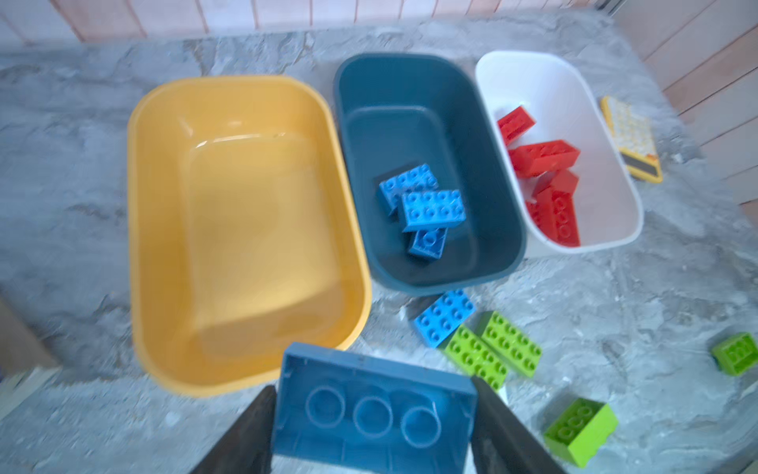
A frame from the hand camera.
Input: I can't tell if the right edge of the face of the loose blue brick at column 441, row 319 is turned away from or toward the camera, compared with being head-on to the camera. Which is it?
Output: away from the camera
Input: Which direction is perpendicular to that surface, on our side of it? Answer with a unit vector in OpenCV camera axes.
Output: x=0.22, y=-0.31, z=-0.92
